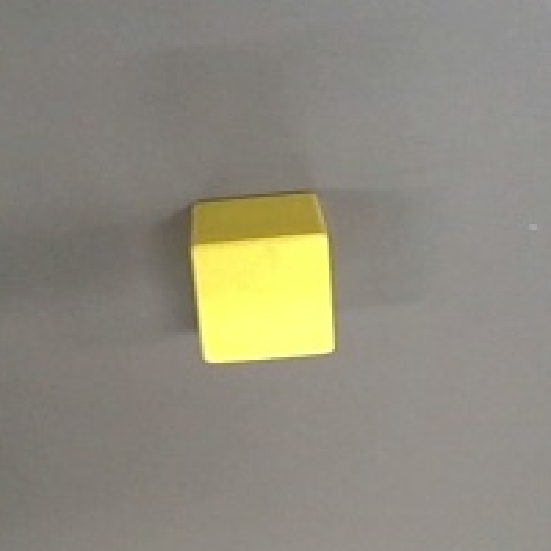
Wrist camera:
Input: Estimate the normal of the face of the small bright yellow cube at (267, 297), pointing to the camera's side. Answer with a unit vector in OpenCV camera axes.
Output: (0.01, 0.42, -0.91)
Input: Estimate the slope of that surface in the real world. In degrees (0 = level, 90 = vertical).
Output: 2°
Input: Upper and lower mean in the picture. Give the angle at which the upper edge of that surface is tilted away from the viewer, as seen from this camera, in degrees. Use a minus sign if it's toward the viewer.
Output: -26
